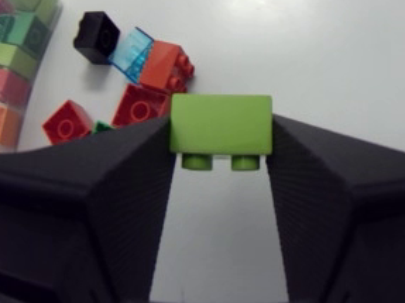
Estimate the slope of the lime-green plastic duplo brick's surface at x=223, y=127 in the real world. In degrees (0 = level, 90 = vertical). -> 13°
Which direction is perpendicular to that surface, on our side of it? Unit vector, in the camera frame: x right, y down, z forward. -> x=-0.03, y=-0.02, z=-1.00
